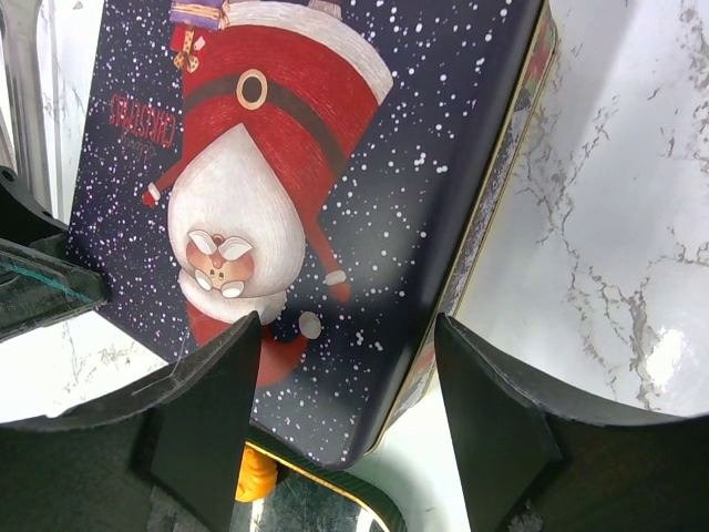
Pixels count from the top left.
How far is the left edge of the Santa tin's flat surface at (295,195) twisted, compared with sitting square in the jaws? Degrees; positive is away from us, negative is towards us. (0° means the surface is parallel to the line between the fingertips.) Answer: 27
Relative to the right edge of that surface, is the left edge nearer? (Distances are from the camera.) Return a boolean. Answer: False
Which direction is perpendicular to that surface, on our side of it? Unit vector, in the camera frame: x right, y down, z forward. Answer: [-0.45, 0.10, -0.89]
